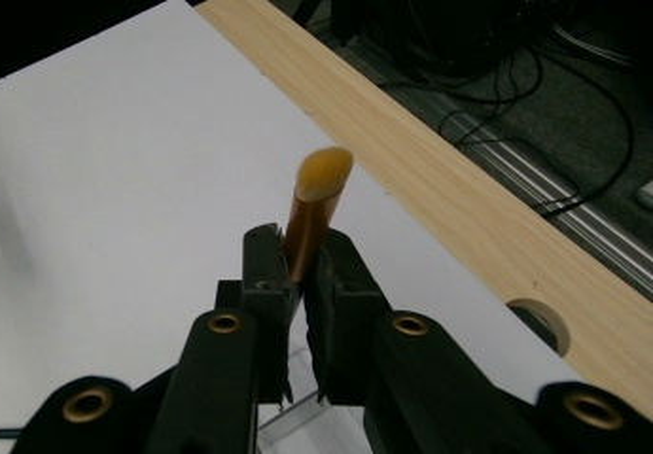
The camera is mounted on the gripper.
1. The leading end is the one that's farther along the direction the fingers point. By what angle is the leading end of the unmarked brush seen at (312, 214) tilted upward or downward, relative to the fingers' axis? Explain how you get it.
Ends: lower (290, 281); upper (335, 146)
Axis, upper to lower (right, down, forward): [-0.26, 0.69, 0.68]
Fingers: [-0.18, -0.29, 0.94]
Result: Down by 61°.
